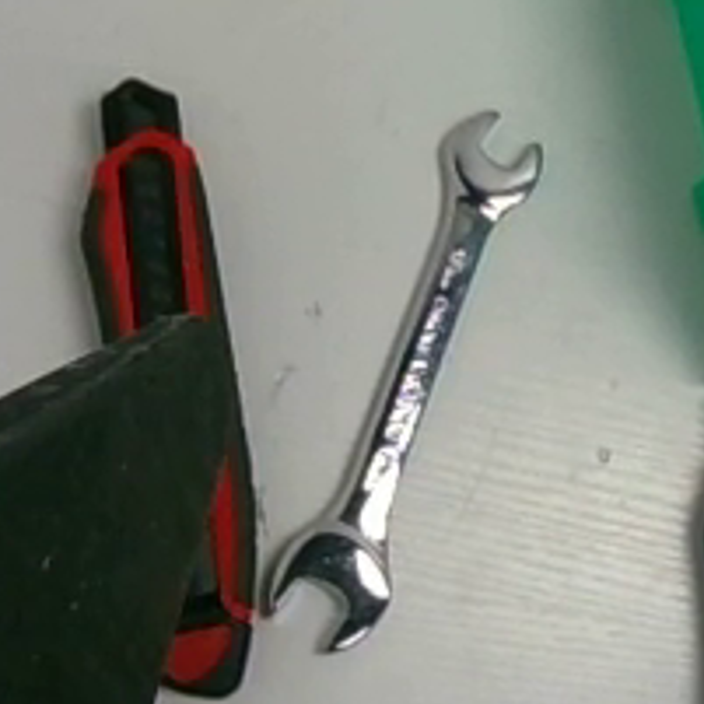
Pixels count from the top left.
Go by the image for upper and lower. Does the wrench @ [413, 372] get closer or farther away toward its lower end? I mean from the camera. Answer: closer
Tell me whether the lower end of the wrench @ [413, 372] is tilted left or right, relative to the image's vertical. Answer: left
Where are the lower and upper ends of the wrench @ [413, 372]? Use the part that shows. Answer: [315, 646] and [504, 116]
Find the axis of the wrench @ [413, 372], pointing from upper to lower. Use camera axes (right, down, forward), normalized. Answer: [-0.33, 0.92, -0.19]
